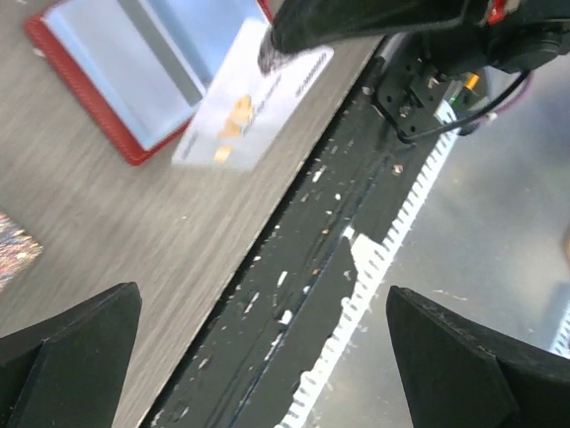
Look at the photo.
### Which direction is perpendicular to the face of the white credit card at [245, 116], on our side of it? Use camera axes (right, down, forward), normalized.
x=0.37, y=0.79, z=-0.49

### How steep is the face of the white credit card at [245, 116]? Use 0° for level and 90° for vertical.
51 degrees

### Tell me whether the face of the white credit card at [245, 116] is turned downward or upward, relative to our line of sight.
down

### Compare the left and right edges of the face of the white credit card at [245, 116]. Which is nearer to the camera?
left

